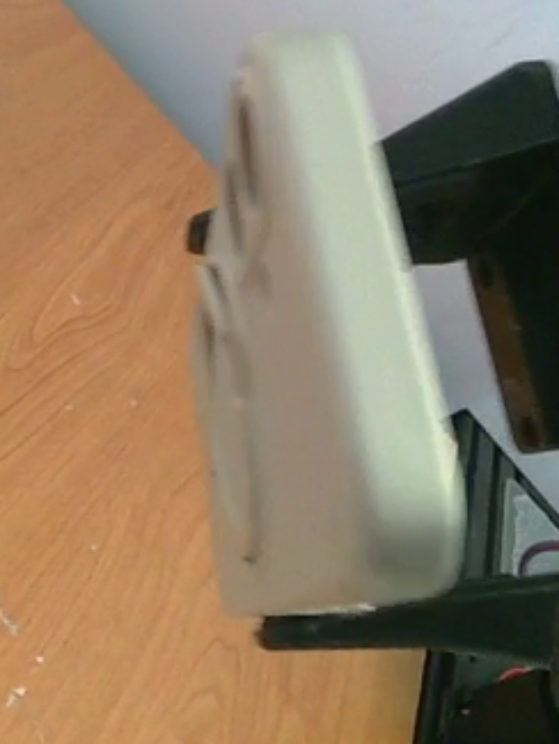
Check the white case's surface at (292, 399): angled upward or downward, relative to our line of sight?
Downward.

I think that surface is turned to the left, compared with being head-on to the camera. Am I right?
Yes.

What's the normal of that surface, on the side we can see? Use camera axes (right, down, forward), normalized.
(-0.96, 0.11, -0.26)

